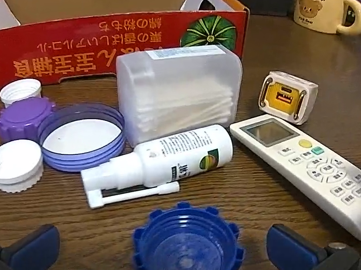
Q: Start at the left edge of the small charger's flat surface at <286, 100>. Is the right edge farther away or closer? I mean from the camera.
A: Closer
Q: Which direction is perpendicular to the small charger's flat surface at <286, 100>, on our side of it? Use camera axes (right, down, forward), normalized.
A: (-0.55, 0.14, -0.82)
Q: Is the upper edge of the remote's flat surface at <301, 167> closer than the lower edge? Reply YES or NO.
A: NO
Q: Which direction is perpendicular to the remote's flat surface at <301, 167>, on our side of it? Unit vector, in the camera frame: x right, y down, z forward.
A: (-0.02, -0.85, -0.52)
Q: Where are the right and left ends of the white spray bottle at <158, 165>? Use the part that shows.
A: <230, 137> and <85, 193>
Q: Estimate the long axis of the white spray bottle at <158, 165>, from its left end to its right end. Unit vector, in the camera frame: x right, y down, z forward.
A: (0.91, -0.34, 0.23)
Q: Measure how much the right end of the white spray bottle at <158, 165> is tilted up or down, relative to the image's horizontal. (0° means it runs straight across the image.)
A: Up by 21°
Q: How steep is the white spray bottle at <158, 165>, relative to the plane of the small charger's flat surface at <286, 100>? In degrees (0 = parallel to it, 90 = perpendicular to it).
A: 48°
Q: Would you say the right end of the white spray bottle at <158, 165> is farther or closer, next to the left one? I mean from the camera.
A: Farther
